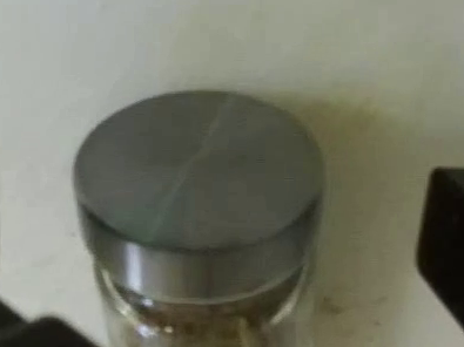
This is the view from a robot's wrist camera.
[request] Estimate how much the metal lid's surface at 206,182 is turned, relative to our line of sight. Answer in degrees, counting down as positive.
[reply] -49
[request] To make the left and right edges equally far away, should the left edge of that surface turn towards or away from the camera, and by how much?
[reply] Turn it 1° towards the camera
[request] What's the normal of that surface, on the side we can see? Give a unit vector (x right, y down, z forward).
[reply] x=0.00, y=-0.76, z=-0.65
